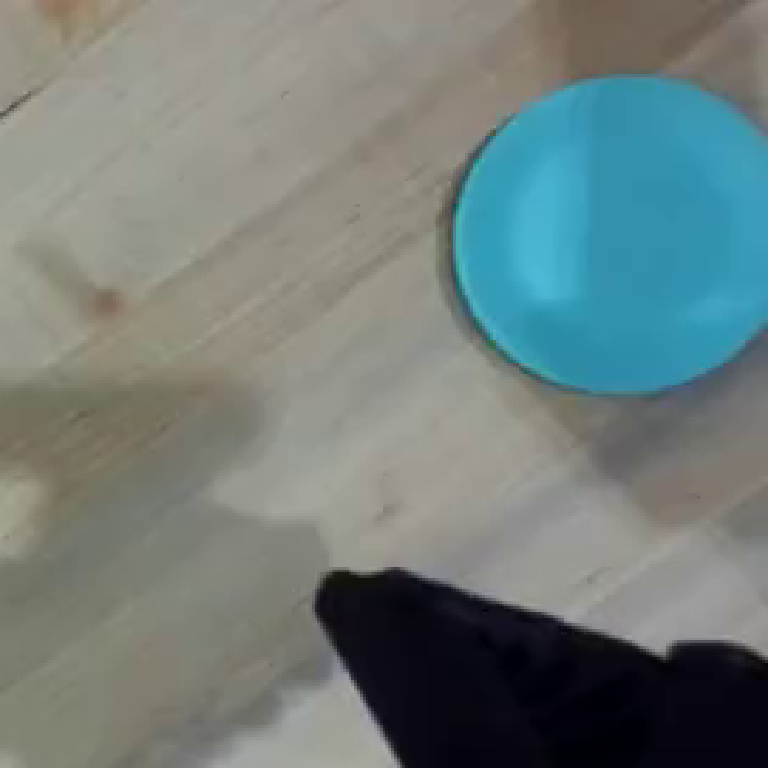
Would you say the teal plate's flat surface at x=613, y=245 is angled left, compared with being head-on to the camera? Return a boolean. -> false
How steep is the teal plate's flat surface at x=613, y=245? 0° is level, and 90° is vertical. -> 1°
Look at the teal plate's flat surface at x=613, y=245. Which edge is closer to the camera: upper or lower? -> the lower edge
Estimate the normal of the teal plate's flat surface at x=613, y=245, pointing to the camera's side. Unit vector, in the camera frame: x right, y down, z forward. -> (0.35, -0.12, -0.93)
